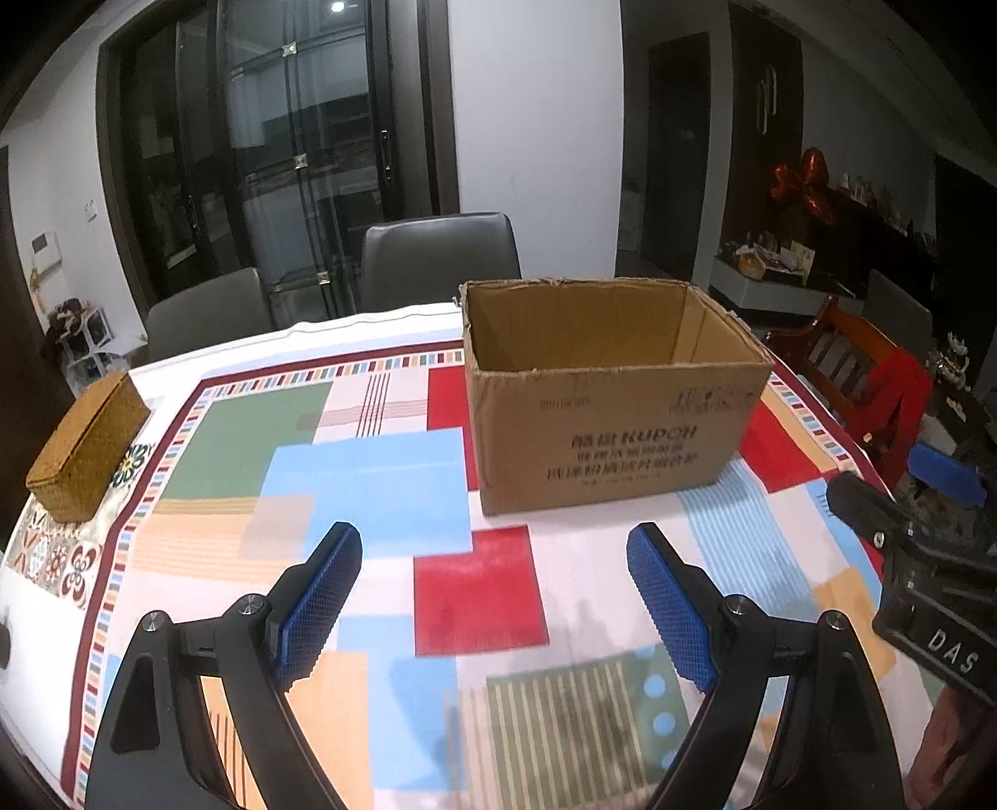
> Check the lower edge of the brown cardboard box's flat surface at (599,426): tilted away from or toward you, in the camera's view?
away
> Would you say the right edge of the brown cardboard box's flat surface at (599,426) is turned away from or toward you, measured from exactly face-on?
away
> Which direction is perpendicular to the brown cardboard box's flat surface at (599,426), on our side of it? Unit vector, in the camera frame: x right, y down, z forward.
(0.08, 0.65, -0.75)
